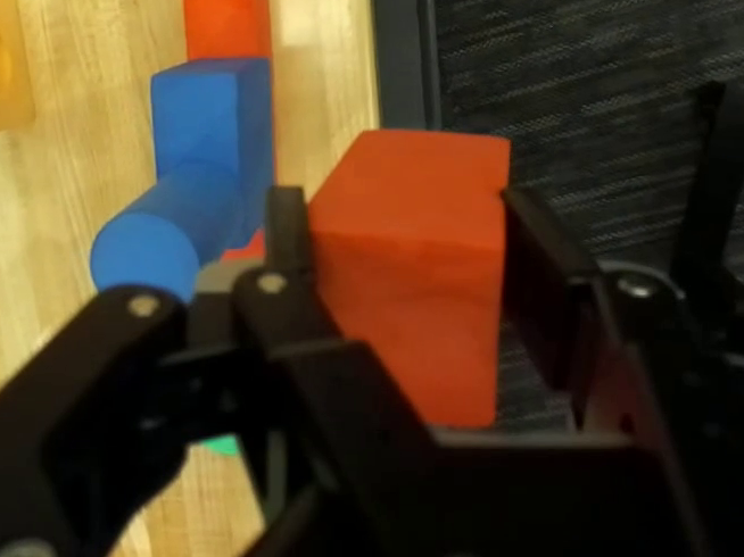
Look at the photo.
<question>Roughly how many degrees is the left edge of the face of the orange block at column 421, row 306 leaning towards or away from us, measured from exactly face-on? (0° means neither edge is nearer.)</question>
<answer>1 degree away from us.</answer>
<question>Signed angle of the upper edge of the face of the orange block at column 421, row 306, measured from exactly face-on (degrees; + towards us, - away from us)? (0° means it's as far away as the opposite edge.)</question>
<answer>33</answer>
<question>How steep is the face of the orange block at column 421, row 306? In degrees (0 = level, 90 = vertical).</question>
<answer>13 degrees.</answer>
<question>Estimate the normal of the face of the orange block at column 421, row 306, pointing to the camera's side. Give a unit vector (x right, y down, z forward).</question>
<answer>[-0.06, 0.52, -0.85]</answer>
